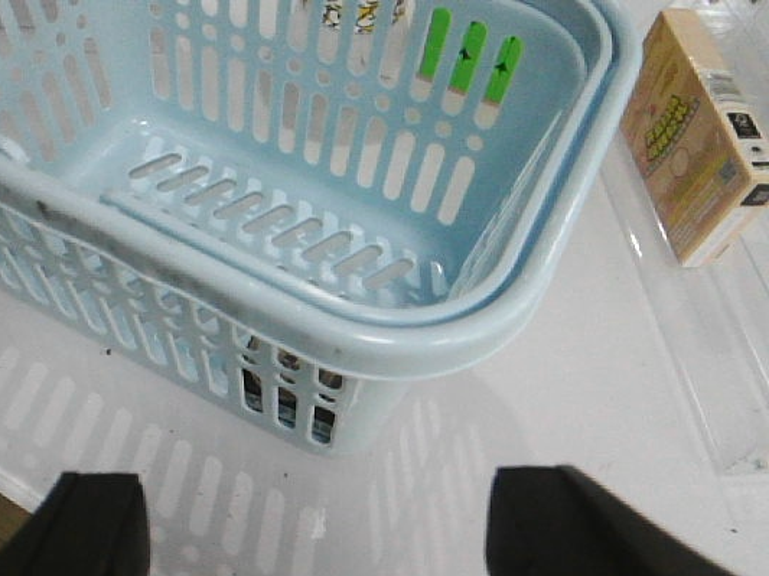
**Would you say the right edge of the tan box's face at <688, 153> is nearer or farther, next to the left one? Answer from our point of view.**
Nearer

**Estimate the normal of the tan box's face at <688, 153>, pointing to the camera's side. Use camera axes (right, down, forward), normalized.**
(-0.97, 0.02, -0.23)

